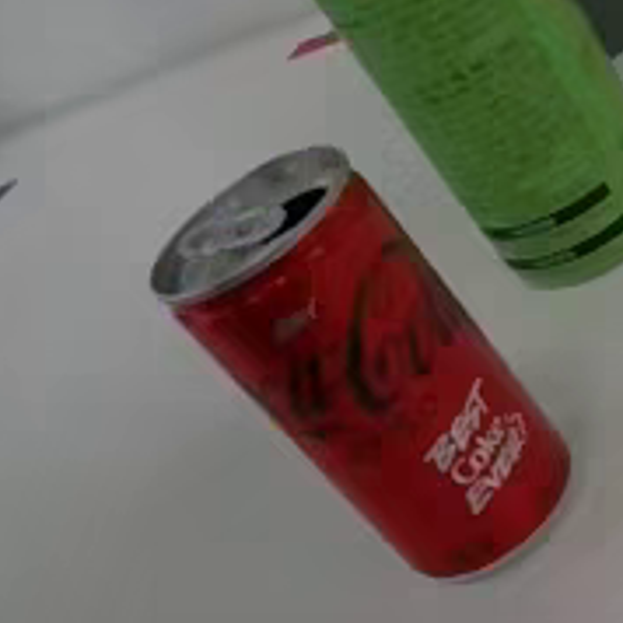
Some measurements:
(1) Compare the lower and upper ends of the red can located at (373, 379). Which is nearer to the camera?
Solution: The upper end.
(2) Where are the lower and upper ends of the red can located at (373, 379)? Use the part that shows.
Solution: (522, 548) and (215, 198)
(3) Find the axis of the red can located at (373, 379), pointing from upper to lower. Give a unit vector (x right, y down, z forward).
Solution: x=0.59, y=0.70, z=0.40
